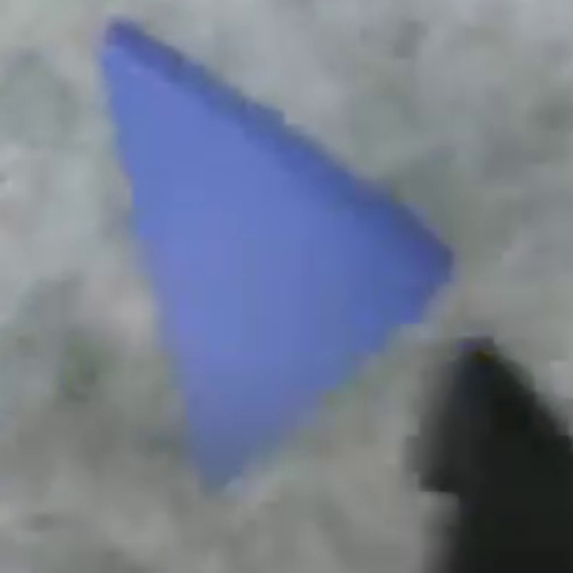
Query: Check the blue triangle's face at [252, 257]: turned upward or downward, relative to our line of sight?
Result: downward
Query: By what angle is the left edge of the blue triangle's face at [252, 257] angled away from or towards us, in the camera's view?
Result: 1° away from us
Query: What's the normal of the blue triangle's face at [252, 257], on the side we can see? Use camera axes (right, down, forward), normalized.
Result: [0.00, 0.54, -0.84]
